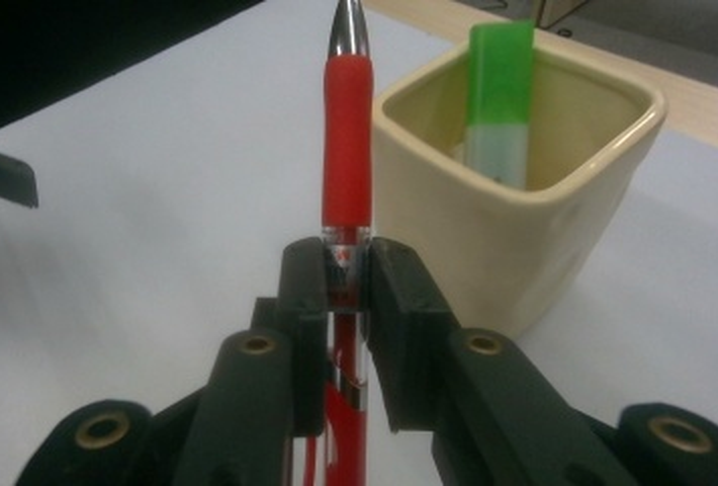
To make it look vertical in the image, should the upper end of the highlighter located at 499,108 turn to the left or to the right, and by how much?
turn it left by 2°
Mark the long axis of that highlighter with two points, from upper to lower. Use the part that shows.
502,20 and 495,188
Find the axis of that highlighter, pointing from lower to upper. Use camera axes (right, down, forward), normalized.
[0.00, -0.98, -0.17]
